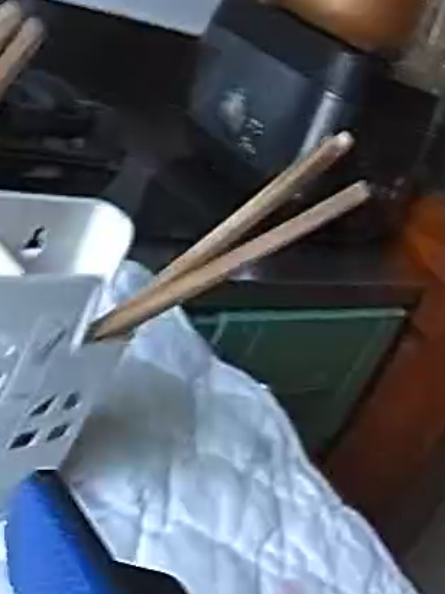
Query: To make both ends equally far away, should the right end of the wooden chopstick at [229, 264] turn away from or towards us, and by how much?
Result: Turn it 1° away from us
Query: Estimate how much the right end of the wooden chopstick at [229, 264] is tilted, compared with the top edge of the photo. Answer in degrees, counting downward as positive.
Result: -28
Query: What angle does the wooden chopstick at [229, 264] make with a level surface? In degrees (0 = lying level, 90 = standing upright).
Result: 49°
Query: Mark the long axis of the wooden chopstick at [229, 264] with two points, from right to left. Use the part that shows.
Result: [370, 186] and [84, 337]
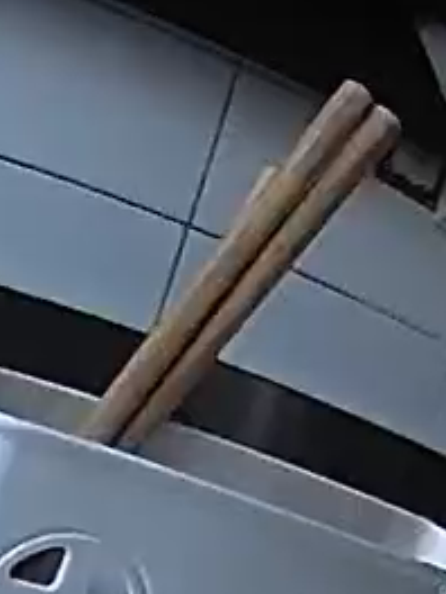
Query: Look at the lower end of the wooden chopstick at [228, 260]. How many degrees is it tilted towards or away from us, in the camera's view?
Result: 5° away
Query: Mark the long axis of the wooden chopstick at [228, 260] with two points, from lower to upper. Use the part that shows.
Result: [90, 438] and [361, 85]
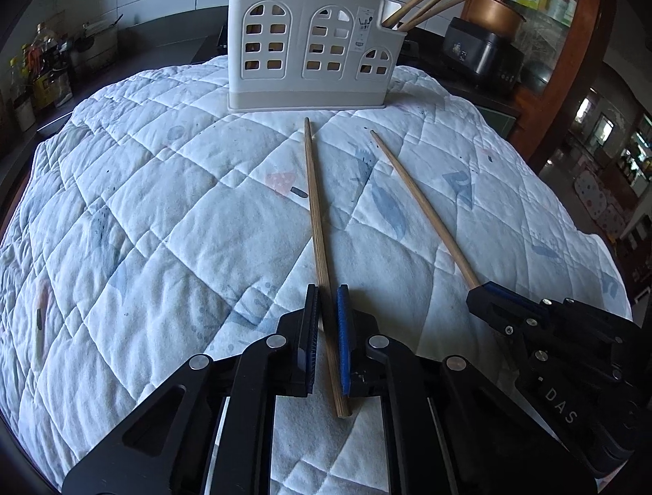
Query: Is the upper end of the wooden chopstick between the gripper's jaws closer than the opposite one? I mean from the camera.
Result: Nope
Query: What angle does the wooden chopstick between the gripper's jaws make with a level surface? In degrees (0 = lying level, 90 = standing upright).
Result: 0°
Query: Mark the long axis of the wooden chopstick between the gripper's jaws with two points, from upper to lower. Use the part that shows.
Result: [305, 117] and [341, 417]
